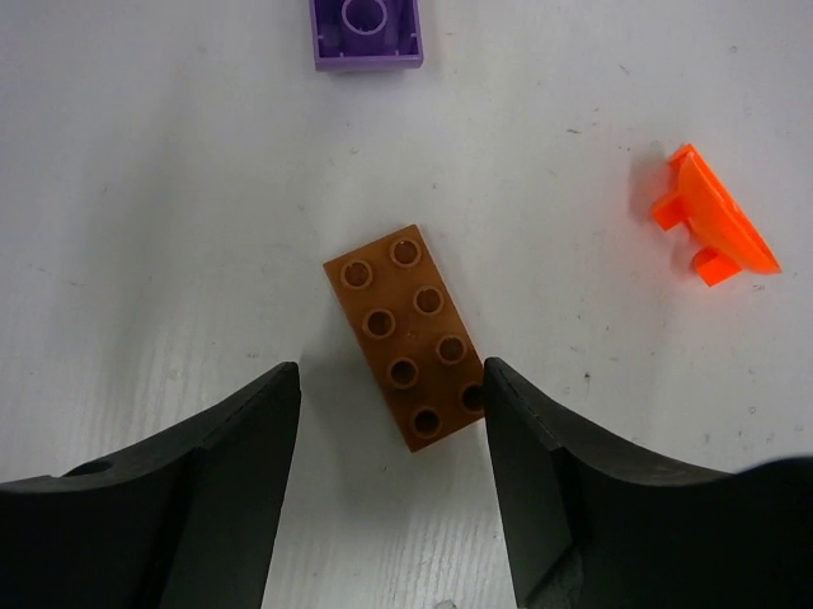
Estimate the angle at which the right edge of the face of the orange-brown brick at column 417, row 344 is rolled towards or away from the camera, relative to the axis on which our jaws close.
Away by 4°.
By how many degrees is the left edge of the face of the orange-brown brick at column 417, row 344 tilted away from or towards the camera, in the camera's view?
Towards by 5°.
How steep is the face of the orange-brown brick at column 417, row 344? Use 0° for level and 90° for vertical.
3°.
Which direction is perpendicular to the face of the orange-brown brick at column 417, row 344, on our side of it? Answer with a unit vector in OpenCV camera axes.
(0.06, -0.09, -0.99)
